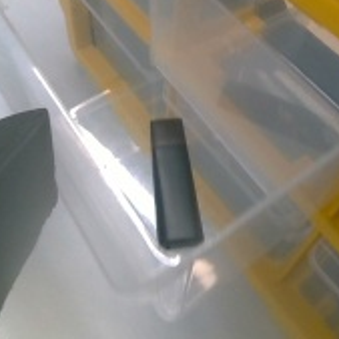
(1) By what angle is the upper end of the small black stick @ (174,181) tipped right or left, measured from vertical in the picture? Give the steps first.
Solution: Ends: upper (166,118); lower (182,247)
Result: 7 deg left
